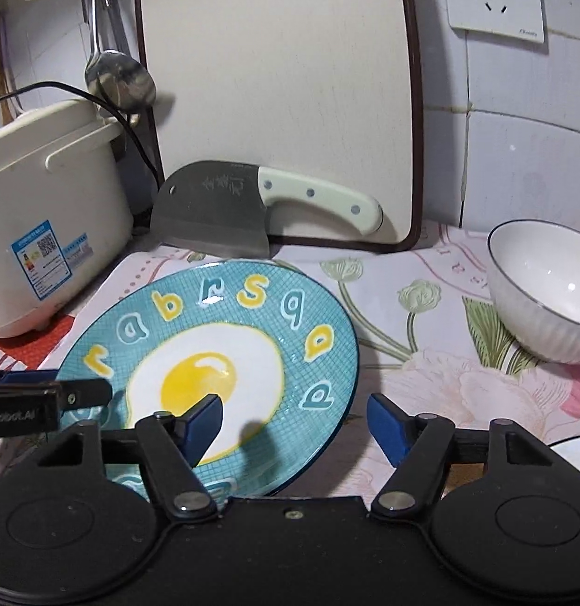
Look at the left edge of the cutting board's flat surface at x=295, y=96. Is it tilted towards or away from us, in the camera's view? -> away
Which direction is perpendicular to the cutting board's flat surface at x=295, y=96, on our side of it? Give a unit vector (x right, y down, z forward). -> x=-0.39, y=0.49, z=-0.78
